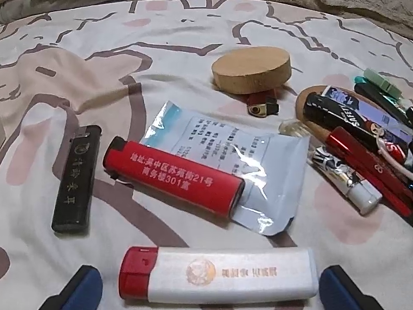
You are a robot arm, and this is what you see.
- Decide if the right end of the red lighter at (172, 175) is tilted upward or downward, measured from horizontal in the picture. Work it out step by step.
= Ends: right (239, 201); left (106, 150)
Result: downward
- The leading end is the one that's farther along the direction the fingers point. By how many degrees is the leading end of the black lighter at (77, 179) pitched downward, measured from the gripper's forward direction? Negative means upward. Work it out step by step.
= Ends: upper (92, 124); lower (67, 235)
Axis, lower to upper (right, down, forward): x=-0.16, y=-0.67, z=0.72
Fingers: x=0.00, y=-0.11, z=0.99
Result: -36
